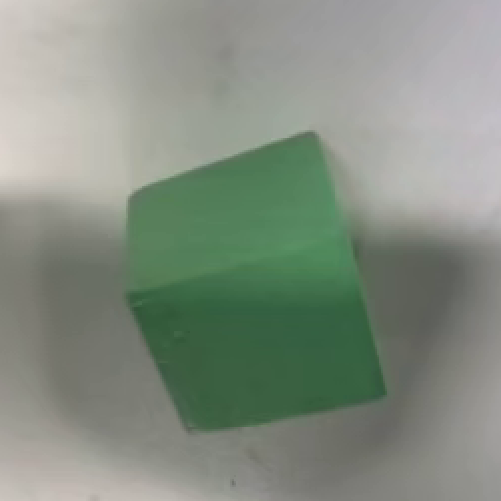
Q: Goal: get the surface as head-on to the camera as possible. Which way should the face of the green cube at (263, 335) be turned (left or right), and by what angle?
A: Turn it 7 deg left.
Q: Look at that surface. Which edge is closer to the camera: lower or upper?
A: Upper.
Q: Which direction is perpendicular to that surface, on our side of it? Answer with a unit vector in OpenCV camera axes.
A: [0.10, 0.52, -0.85]
